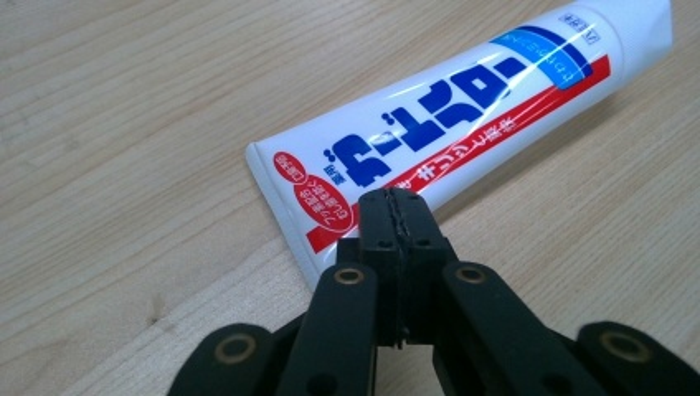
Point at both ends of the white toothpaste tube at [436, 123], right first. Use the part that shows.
[673, 13] and [267, 202]
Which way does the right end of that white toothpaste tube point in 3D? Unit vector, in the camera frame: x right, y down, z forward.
(0.90, -0.43, 0.09)
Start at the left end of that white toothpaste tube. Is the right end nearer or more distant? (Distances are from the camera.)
More distant
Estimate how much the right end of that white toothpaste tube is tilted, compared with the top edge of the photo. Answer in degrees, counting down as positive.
-25
